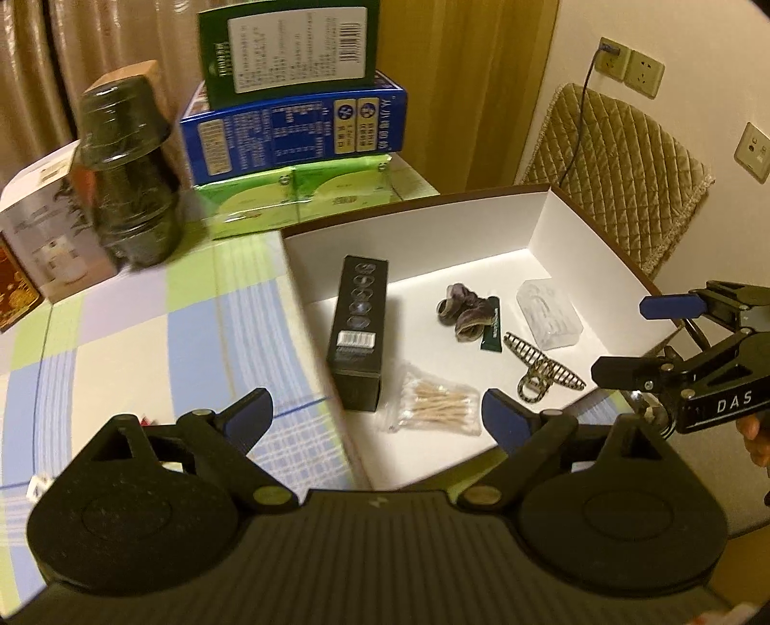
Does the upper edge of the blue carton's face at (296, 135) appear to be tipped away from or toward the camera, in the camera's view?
Toward
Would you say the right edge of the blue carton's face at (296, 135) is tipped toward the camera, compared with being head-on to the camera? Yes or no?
No
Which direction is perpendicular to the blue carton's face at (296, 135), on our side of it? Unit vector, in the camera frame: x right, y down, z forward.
[0.32, 0.76, -0.57]
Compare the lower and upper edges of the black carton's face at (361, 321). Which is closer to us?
Lower
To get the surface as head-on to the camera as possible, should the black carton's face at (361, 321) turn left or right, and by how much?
Turn it left by 3 degrees
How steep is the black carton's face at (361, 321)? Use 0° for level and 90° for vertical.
2 degrees
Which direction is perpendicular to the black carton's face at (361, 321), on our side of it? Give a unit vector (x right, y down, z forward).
[0.09, -0.61, -0.79]
